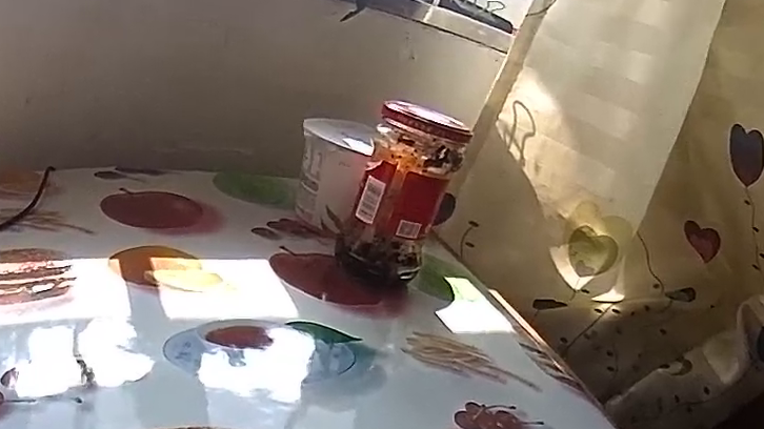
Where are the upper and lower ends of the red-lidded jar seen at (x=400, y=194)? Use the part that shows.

(x=432, y=109) and (x=369, y=279)

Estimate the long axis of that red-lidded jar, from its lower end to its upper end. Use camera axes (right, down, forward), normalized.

[0.32, -0.91, -0.28]

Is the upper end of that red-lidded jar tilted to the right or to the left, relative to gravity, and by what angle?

0 degrees

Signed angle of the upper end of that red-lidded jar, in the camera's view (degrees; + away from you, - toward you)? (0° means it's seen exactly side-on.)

-14

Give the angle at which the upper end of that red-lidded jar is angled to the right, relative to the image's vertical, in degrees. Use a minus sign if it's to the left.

21

